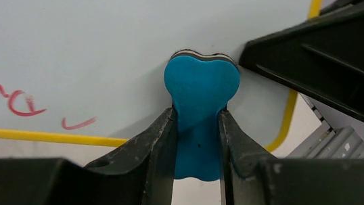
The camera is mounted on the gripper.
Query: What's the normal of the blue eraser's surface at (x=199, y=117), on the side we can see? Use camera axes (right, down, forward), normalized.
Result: [-0.07, 0.40, -0.91]
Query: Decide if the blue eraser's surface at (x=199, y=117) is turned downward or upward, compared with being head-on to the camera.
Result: downward
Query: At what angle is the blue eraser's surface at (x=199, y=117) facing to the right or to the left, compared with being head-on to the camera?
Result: 0 degrees
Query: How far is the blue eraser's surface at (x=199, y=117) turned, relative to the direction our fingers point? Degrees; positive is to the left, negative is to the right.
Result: -2
